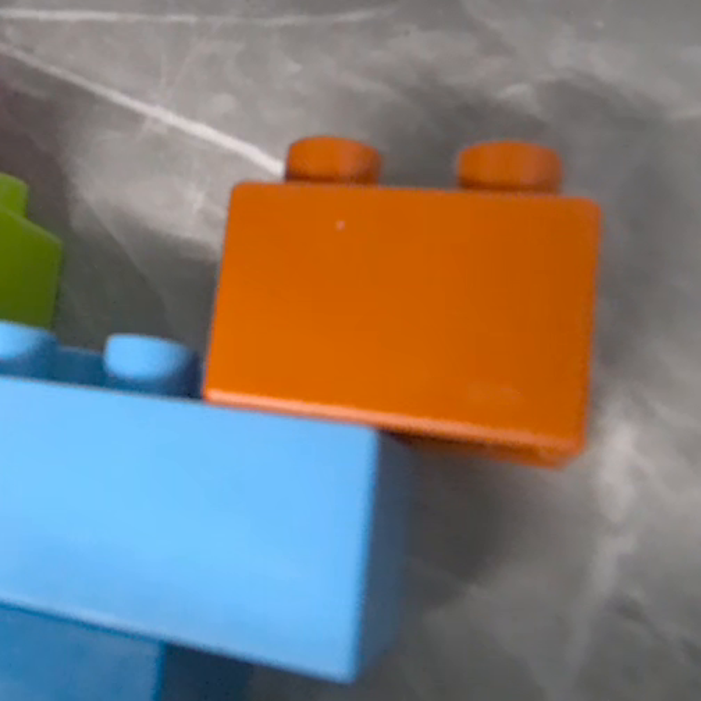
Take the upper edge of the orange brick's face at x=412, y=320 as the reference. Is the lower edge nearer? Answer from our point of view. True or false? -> true
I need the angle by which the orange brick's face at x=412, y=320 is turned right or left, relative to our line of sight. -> left by 3 deg
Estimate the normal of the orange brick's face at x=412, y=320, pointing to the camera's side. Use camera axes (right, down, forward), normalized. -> (-0.11, -0.17, -0.98)
